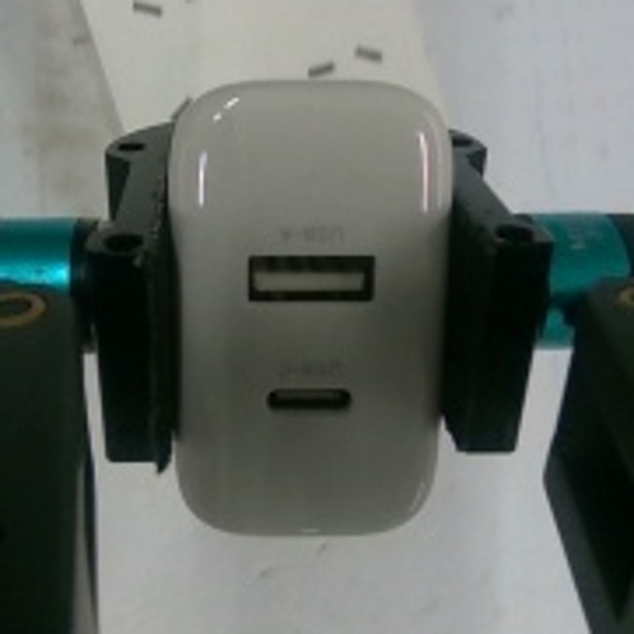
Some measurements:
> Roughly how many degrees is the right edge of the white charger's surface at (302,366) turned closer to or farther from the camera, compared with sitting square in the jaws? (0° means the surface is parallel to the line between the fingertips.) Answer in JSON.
{"direction": "closer", "degrees": 3}
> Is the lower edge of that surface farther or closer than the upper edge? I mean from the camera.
Farther.
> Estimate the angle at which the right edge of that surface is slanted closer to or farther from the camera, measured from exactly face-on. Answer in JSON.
{"direction": "farther", "degrees": 3}
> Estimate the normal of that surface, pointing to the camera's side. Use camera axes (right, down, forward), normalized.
x=0.06, y=0.30, z=-0.95
